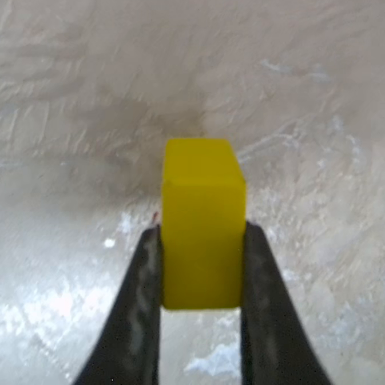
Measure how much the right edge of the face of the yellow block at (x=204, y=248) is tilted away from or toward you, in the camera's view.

3 degrees away

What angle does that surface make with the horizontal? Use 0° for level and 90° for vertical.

9 degrees

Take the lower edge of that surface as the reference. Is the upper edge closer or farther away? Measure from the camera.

Closer

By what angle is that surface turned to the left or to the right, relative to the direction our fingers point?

2 degrees right

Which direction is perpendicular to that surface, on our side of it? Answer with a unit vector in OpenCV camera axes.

(0.02, 0.29, -0.96)

